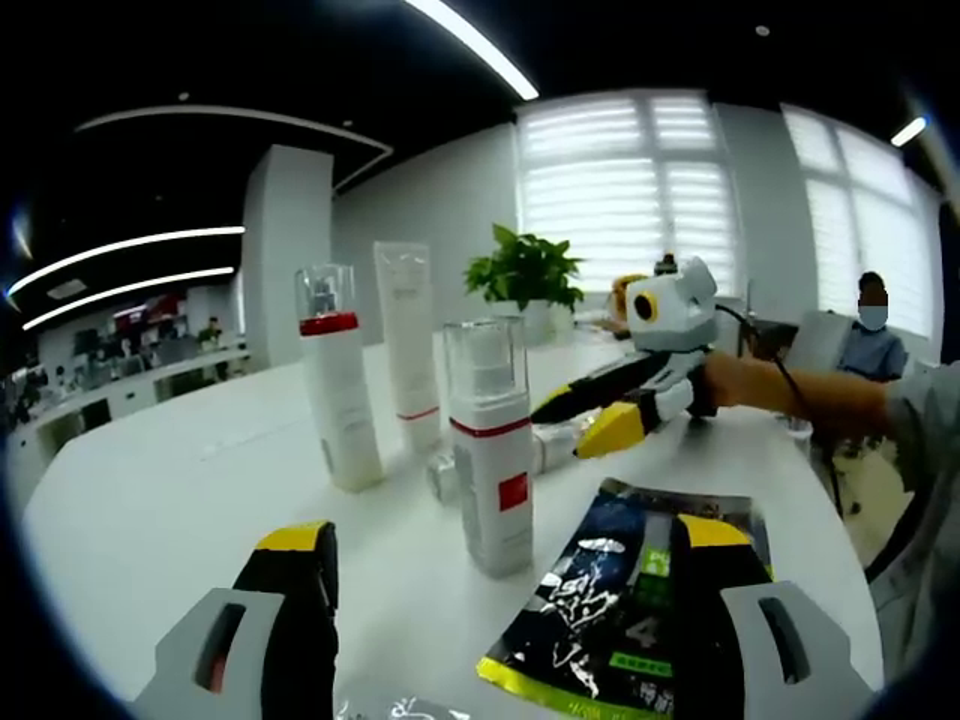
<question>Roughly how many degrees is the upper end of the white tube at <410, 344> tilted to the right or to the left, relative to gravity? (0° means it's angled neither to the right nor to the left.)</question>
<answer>0°</answer>
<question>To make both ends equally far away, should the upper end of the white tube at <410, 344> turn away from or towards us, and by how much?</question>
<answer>turn it 4° away from us</answer>
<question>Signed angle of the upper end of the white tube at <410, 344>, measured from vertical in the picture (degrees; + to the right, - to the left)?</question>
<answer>-5</answer>
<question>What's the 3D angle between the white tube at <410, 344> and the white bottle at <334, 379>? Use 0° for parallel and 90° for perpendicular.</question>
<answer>1°</answer>
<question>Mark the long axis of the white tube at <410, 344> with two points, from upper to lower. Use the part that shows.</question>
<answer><404, 239> and <422, 449></answer>
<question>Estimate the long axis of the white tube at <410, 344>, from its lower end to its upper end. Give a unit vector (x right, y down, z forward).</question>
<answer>(-0.07, -0.99, -0.13)</answer>
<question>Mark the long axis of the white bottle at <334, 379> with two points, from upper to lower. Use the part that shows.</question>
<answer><324, 265> and <358, 490></answer>
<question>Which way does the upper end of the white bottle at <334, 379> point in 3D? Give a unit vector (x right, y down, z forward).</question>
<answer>(-0.08, -0.99, -0.13)</answer>
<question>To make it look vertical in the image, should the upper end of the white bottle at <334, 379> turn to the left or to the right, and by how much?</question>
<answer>turn it 9° right</answer>
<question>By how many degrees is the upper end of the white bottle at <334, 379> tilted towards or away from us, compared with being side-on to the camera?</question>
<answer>9° towards</answer>
